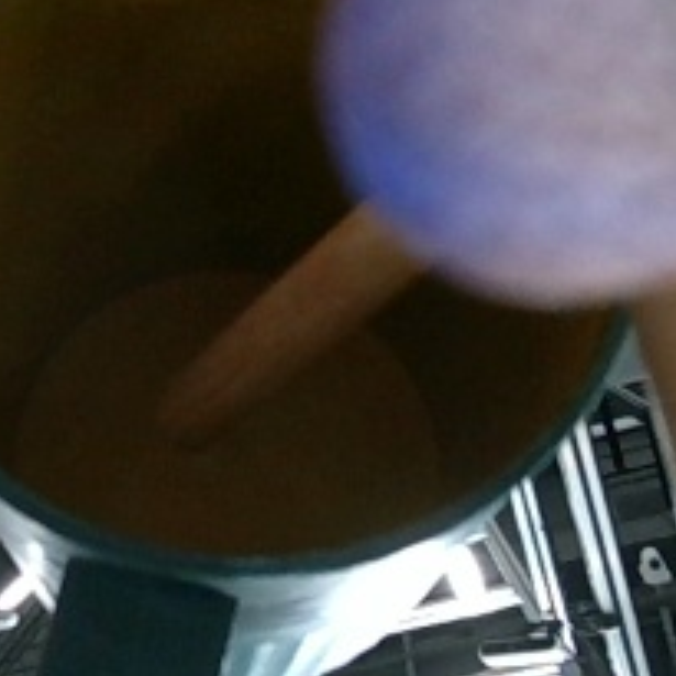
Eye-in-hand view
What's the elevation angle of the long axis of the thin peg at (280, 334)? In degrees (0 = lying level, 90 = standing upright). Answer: 18°
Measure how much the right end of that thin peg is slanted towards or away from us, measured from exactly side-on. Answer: 56° towards us
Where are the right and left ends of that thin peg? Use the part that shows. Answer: (394, 236) and (167, 430)
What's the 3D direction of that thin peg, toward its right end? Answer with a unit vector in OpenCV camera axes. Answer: x=0.47, y=-0.37, z=-0.80
